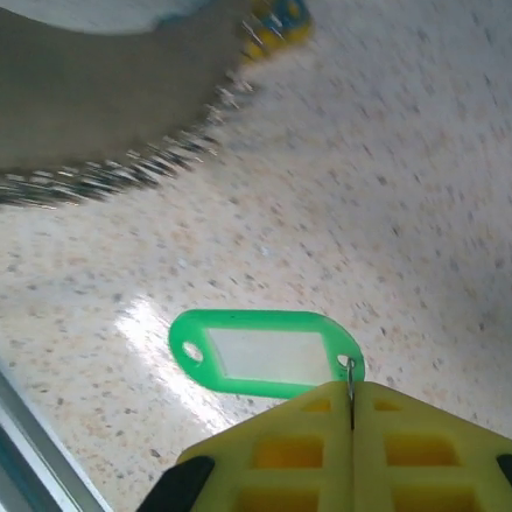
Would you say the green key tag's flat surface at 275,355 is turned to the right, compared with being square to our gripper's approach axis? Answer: No.
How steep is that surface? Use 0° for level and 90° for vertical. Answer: 30°.
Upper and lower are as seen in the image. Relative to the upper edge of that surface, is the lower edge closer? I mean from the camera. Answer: No.
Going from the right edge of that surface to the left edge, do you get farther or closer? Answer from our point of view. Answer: Farther.
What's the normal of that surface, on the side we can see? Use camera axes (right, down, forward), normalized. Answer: (-0.37, 0.35, -0.86)
